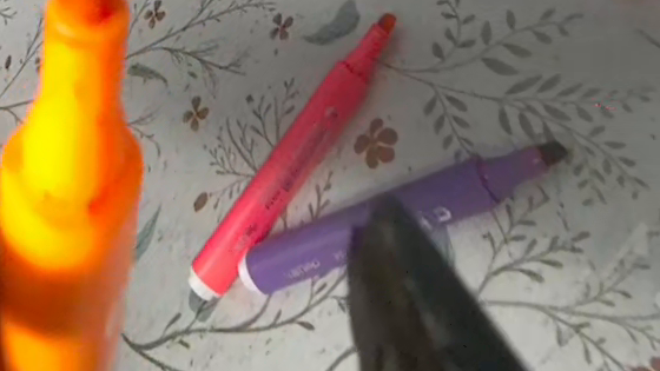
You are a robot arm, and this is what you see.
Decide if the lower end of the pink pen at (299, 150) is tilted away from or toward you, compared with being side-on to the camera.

away from me

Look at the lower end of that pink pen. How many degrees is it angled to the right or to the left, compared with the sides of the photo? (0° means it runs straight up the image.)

36° to the left

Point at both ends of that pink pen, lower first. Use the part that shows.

(195, 295) and (395, 17)

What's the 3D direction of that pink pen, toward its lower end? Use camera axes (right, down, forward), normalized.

x=-0.64, y=0.75, z=0.16

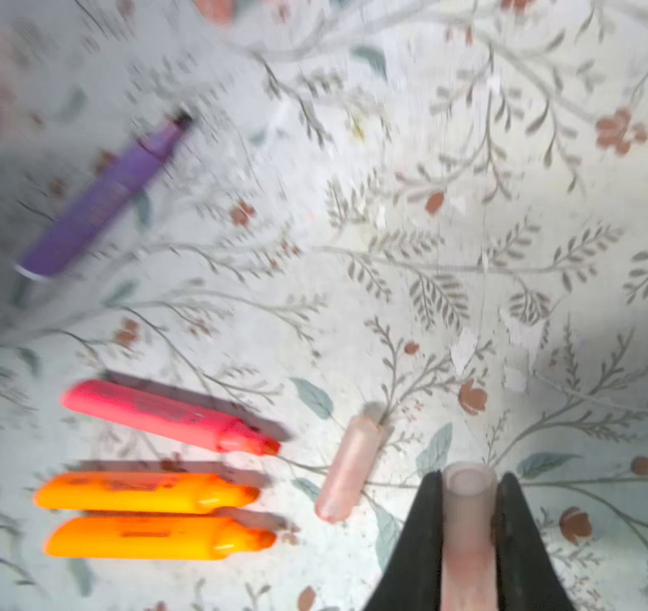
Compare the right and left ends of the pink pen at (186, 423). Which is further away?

the left end

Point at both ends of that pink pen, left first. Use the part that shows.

(68, 388) and (278, 450)

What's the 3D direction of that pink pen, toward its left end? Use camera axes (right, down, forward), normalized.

x=-0.81, y=-0.15, z=0.57

